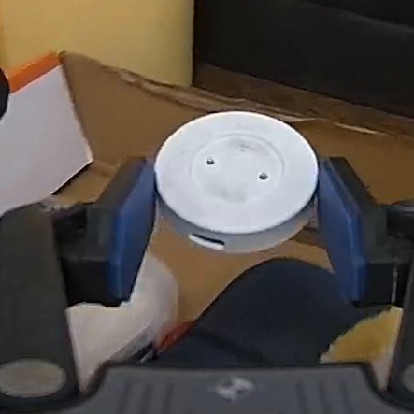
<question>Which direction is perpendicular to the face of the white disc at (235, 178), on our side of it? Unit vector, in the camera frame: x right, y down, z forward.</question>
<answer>[-0.04, -0.58, -0.82]</answer>
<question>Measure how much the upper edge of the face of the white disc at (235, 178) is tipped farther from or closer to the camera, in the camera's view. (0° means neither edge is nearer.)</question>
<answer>farther by 37°</answer>
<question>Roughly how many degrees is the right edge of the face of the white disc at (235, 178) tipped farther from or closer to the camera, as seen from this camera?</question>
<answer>0°</answer>
